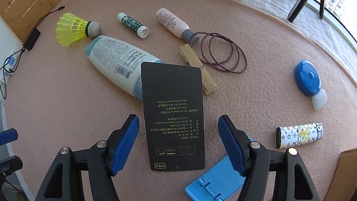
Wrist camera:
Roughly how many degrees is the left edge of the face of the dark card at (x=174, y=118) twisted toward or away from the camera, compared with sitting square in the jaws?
2 degrees toward
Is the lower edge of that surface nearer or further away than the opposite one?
Further away
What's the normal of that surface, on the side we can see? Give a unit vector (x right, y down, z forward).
x=0.03, y=0.08, z=-1.00
